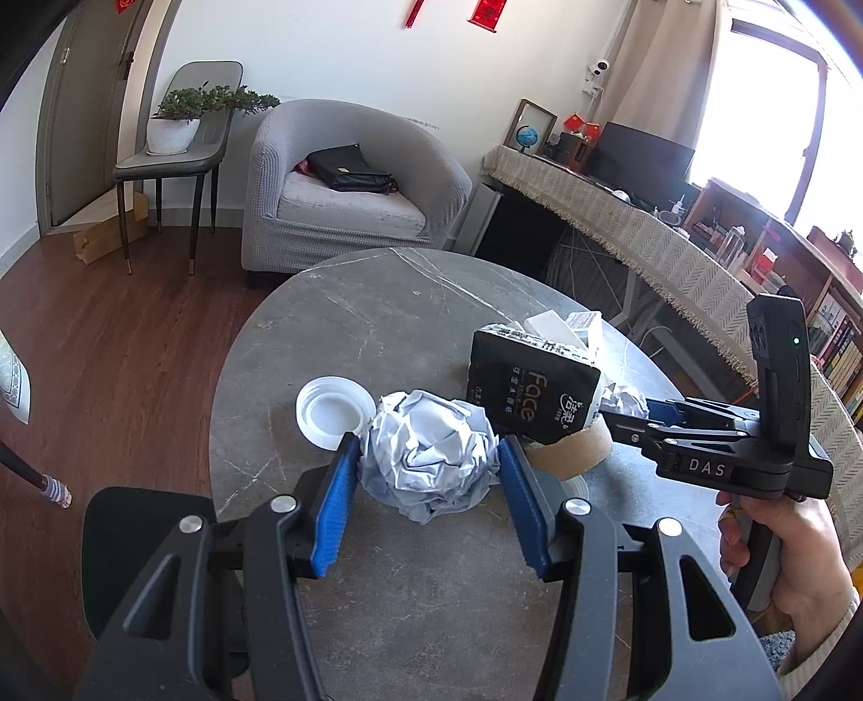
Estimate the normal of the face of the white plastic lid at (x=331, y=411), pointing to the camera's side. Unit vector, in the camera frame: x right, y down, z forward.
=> [0.48, -0.51, -0.71]
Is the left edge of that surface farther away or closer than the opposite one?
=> closer
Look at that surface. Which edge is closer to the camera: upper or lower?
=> the lower edge
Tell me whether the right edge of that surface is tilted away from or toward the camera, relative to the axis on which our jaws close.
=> away from the camera
